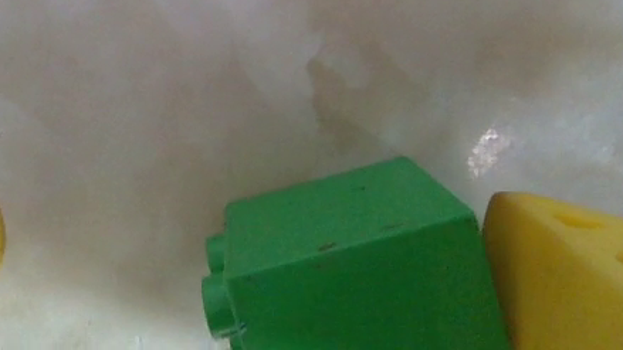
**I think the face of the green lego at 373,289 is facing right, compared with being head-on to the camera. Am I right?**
yes

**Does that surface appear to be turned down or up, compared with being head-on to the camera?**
down

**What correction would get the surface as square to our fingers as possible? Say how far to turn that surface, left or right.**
turn it left by 3 degrees

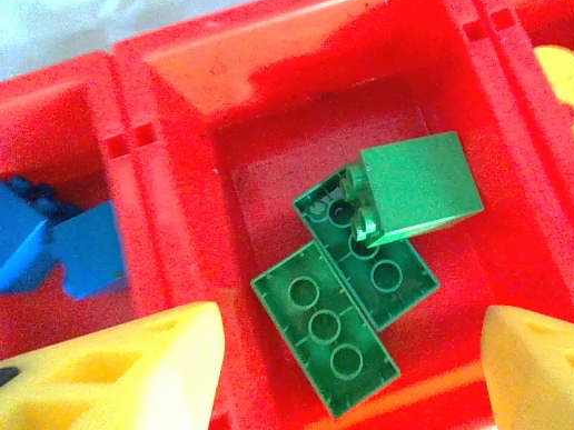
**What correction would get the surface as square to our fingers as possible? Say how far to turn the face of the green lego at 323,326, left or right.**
turn it right by 1 degree

